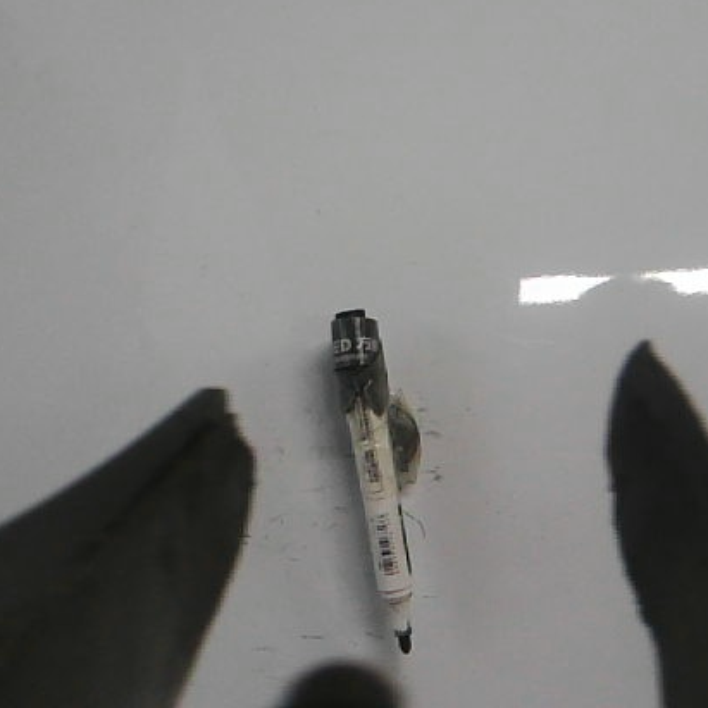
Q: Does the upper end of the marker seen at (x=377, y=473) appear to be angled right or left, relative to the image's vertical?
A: Left.
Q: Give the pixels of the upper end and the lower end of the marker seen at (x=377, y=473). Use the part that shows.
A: (x=349, y=310) and (x=407, y=653)
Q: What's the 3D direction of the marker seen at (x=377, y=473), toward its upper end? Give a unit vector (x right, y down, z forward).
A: x=-0.17, y=-0.98, z=-0.06
